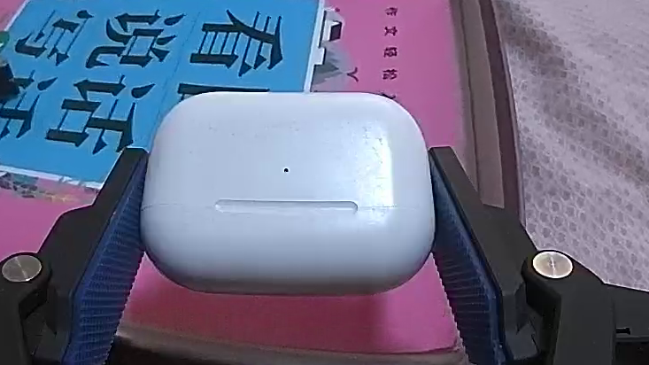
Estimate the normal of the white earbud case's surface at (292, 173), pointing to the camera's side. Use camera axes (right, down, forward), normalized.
[0.03, -0.43, -0.90]
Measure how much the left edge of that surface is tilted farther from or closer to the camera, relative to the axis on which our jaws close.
farther by 1 degree
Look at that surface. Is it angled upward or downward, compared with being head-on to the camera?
up
